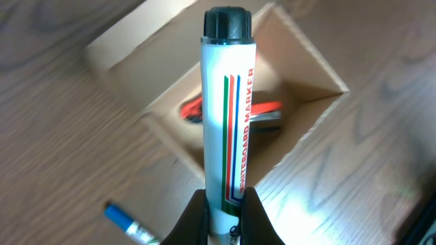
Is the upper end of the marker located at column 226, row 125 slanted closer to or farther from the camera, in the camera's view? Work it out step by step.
Ends: upper column 226, row 7; lower column 226, row 244
Axis, lower to upper (right, down, forward): x=-0.01, y=-0.93, z=-0.37
Result: closer to the camera
